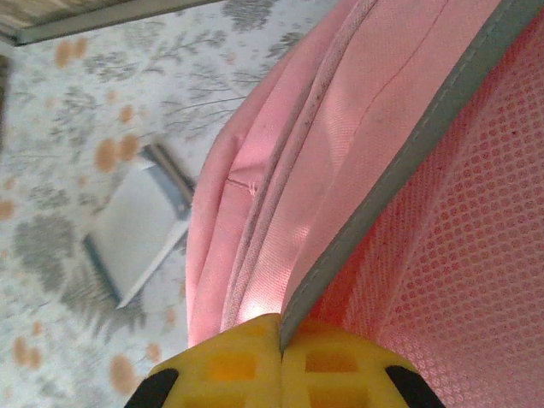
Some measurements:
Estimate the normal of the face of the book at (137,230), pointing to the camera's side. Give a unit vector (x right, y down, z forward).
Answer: (-0.47, -0.05, -0.88)
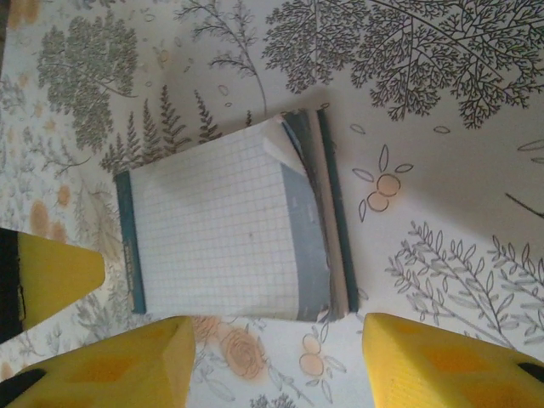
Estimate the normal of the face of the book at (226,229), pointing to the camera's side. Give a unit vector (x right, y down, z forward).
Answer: (-0.55, 0.03, -0.83)
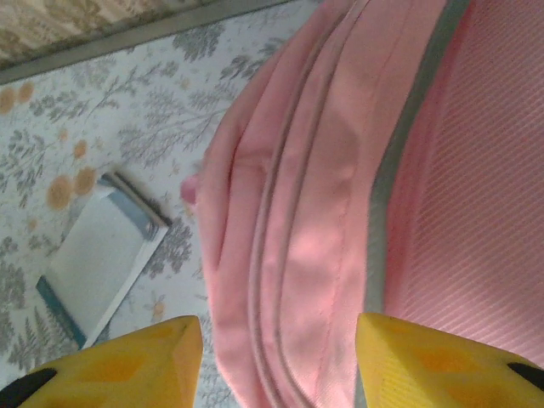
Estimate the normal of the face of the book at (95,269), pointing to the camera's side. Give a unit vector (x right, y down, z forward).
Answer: (-0.37, -0.13, -0.92)
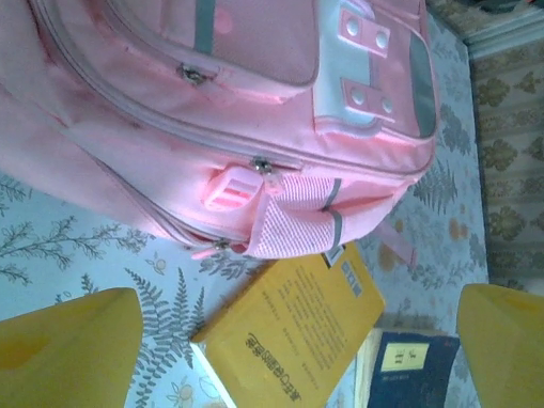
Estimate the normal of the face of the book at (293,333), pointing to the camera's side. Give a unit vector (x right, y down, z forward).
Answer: (0.66, -0.11, -0.74)
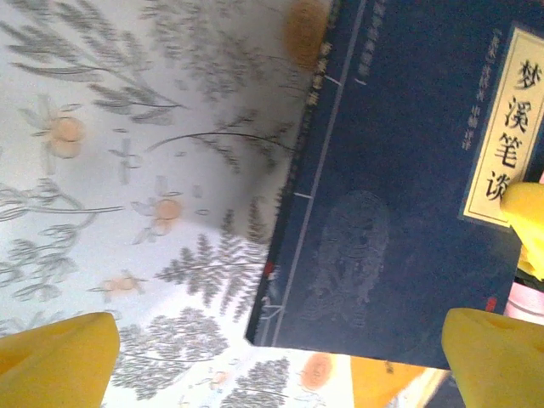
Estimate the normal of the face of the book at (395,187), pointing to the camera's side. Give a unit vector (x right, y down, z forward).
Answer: (0.26, 0.12, -0.96)
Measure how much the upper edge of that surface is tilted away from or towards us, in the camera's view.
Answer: Towards by 6°.
